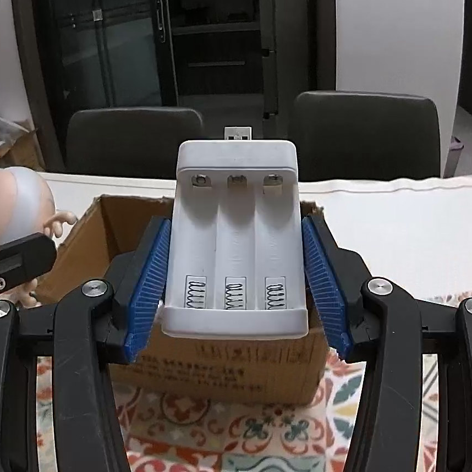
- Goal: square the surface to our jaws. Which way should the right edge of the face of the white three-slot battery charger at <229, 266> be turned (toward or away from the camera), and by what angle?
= turn it away from the camera by 2°
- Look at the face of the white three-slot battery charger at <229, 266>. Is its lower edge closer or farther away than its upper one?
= closer
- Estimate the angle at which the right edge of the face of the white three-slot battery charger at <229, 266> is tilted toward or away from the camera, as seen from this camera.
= toward by 3°
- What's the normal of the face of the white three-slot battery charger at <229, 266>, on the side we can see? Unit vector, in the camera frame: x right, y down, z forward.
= (-0.03, -0.36, -0.93)
